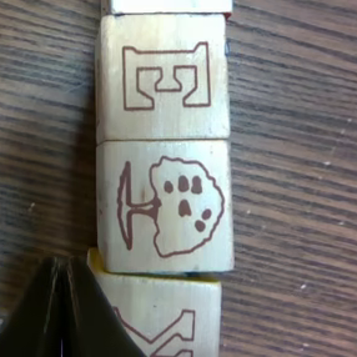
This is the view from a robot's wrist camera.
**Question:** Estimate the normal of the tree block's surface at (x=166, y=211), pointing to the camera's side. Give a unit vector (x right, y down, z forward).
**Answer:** (0.25, 0.01, -0.97)

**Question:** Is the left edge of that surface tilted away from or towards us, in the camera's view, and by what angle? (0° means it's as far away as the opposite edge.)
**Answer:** towards us by 13°

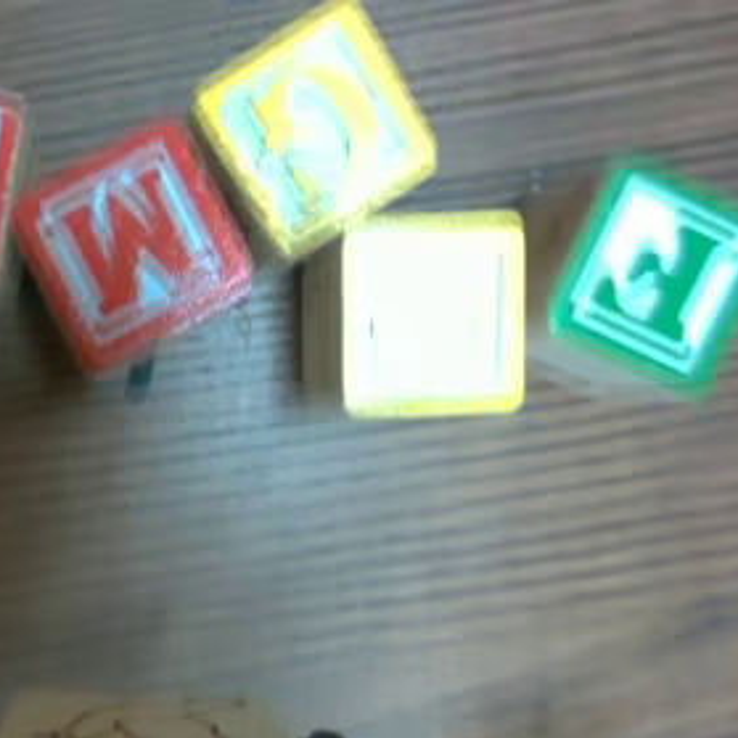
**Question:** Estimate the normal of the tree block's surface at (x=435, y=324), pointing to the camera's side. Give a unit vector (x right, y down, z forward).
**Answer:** (0.28, 0.01, -0.96)

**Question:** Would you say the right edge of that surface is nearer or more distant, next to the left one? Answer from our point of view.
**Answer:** more distant

